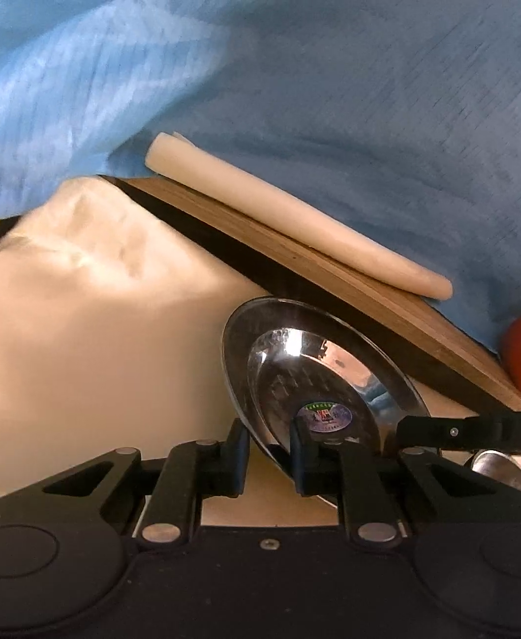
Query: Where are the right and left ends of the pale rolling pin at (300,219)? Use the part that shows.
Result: (445,305) and (148,150)
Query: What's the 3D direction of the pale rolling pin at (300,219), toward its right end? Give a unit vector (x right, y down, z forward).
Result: [0.88, 0.35, 0.33]
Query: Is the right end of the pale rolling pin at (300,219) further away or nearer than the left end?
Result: Further away
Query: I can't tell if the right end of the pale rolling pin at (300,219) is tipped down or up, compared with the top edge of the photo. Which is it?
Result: Down
